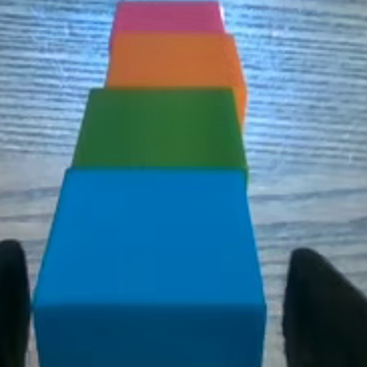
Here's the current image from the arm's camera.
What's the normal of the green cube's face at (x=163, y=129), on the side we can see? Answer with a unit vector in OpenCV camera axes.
[0.02, -0.77, -0.64]
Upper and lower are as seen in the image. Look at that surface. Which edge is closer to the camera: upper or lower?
the lower edge
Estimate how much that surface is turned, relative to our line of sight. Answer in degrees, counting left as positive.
0
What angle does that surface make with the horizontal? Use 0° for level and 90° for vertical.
83 degrees
